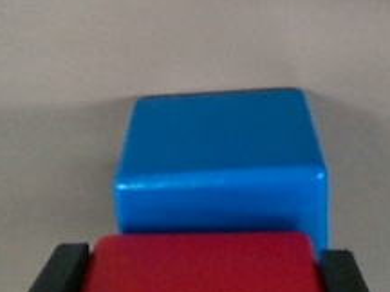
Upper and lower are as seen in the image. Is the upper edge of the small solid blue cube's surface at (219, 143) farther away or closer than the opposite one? Farther away
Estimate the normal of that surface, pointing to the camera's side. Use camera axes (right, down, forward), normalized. [-0.07, -0.87, -0.48]
